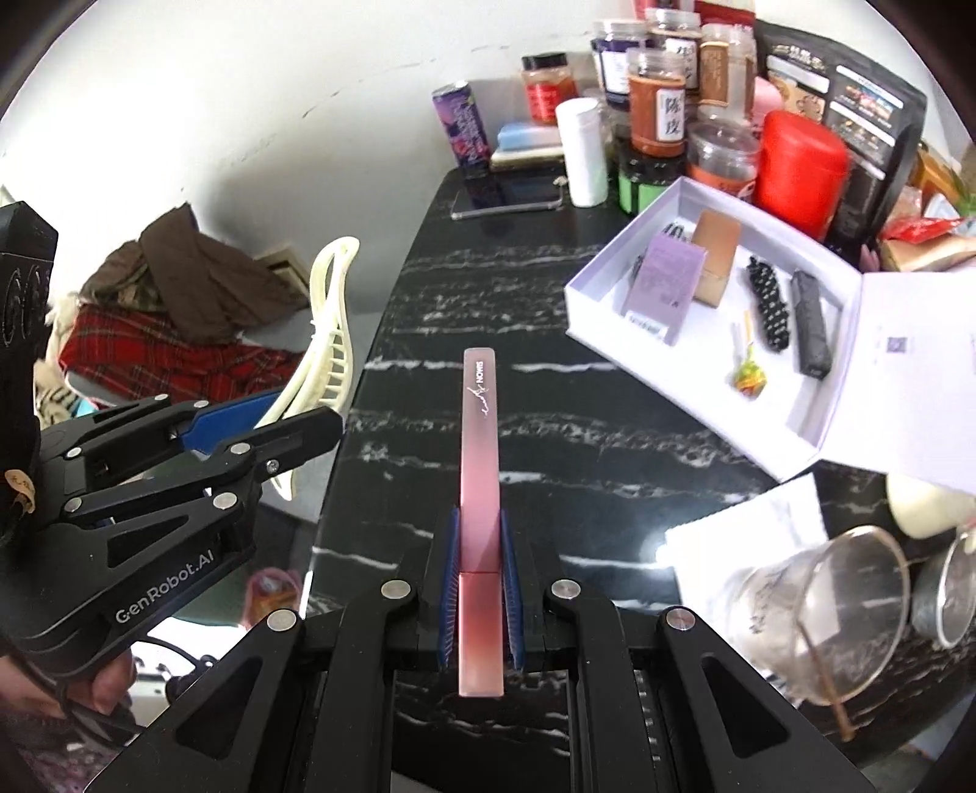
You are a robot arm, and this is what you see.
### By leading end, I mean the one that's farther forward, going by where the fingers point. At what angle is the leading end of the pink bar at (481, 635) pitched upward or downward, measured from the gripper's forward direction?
up by 52 deg

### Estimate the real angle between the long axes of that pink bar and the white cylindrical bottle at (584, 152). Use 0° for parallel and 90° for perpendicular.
88 deg

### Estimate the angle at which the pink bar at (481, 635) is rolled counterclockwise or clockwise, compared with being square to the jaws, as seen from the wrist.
CCW by 1 deg

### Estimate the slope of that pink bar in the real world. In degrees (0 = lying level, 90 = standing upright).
2 deg

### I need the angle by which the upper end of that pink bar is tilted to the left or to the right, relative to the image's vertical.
left by 1 deg

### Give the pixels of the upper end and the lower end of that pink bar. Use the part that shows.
(480, 573) and (483, 697)

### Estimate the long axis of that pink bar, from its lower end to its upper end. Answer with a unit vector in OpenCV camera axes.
x=-0.03, y=-0.89, z=0.45

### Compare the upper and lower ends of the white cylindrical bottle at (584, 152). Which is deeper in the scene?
lower

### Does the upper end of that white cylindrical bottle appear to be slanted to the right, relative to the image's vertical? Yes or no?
no

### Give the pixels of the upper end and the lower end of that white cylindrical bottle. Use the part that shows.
(574, 98) and (591, 207)

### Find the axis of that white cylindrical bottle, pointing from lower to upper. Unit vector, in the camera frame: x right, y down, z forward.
x=-0.27, y=-0.45, z=-0.85

